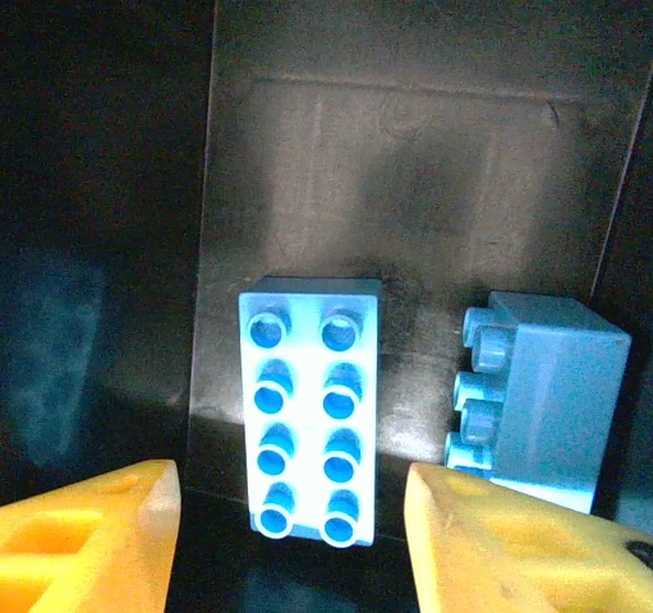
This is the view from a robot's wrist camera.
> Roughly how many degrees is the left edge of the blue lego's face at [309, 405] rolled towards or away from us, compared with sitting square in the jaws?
13° away from us.
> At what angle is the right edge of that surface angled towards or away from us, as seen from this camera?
13° towards us.
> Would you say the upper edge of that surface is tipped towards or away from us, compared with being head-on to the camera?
Towards us.
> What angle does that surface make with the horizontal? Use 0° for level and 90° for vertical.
2°.
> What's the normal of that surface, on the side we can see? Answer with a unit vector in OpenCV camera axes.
x=-0.16, y=0.24, z=-0.96
